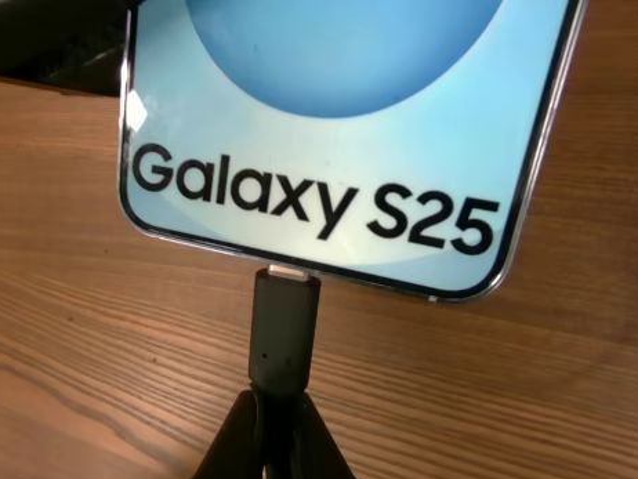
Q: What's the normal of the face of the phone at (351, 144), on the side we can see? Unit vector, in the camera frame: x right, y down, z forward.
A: [-0.13, 0.24, -0.96]
